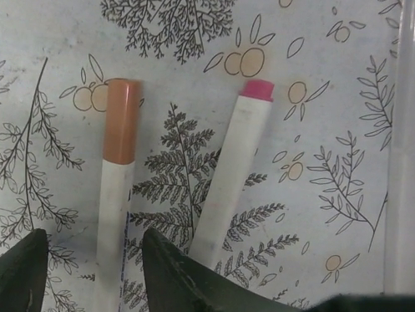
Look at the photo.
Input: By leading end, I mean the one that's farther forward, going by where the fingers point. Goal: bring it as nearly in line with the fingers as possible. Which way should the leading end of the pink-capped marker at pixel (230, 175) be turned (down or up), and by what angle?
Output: Turn it down by 61 deg.
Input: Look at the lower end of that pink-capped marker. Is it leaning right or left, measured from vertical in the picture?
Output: Left.
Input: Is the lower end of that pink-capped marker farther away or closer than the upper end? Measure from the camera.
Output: Farther away.
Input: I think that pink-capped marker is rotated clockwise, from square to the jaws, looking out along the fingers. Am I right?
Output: Yes.
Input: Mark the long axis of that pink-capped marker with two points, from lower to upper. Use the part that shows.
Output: (199, 264) and (262, 79)
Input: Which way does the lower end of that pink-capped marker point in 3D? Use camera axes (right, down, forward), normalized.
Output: [-0.27, 0.94, 0.19]
